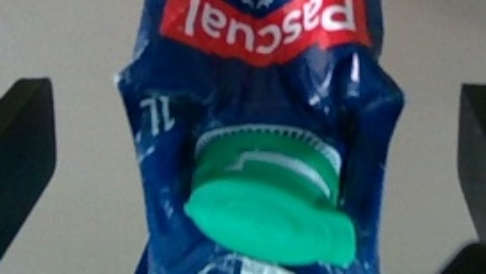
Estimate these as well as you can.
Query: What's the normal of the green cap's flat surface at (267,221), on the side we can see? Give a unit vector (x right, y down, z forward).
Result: x=-0.19, y=0.72, z=-0.66
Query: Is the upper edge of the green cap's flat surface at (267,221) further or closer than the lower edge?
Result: Closer
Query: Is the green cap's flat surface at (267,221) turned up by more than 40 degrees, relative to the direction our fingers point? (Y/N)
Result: N
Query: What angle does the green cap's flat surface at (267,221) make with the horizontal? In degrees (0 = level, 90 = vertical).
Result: 3 degrees
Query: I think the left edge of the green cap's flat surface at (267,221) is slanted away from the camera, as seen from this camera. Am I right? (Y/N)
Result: Y
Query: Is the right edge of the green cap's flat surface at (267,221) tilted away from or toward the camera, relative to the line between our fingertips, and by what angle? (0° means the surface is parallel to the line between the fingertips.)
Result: Toward the camera by 7 degrees
